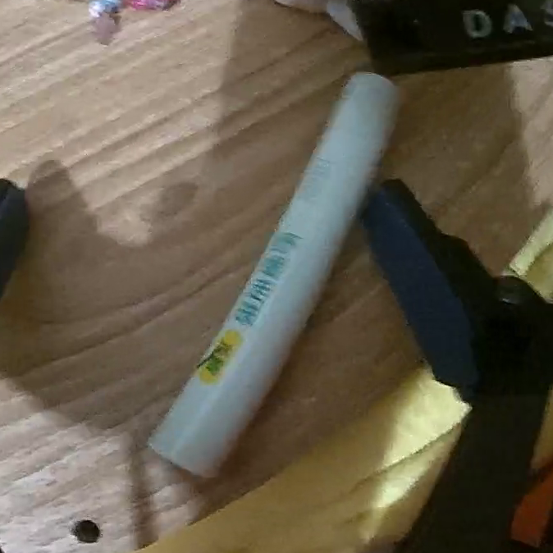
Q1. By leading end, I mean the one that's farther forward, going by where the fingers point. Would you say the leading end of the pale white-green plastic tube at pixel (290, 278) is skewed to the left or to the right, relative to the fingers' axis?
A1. right

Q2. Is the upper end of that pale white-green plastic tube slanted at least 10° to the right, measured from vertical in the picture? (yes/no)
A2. yes

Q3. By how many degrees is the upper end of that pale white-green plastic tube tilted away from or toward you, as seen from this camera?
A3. 13° away

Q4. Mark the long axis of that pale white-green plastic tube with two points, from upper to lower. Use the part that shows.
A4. (381, 76) and (178, 466)

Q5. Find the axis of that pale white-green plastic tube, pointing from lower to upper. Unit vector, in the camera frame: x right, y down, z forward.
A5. (0.44, -0.88, 0.17)

